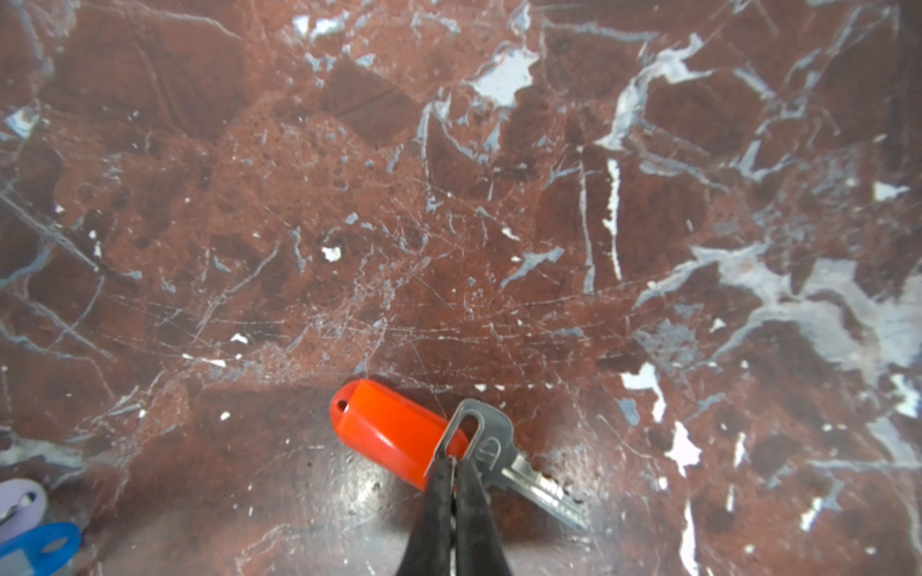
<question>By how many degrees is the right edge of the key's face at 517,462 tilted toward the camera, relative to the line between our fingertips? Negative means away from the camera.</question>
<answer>-5</answer>
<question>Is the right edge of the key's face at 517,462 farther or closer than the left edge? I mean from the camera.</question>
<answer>farther</answer>
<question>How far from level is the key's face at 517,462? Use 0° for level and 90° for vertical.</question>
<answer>11°</answer>
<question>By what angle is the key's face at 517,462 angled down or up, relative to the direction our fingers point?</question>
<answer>up by 32°</answer>
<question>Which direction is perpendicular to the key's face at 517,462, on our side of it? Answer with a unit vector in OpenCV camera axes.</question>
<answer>(0.13, -0.09, -0.99)</answer>
